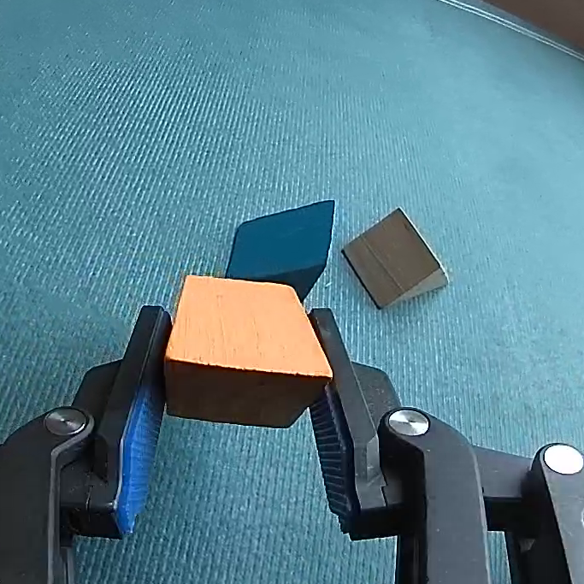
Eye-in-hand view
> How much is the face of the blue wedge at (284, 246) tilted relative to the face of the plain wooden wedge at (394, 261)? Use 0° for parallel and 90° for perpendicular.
29 deg
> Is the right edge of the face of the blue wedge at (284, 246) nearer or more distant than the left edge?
nearer
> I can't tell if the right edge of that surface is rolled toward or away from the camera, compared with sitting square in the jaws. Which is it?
toward
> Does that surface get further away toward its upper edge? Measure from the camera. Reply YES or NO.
YES
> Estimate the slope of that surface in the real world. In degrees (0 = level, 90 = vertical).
45 deg
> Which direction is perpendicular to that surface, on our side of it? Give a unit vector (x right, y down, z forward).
(-0.45, -0.57, -0.68)
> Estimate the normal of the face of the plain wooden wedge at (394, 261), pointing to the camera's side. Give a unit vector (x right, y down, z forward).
(-0.38, -0.14, -0.91)
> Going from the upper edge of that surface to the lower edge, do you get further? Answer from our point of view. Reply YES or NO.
NO
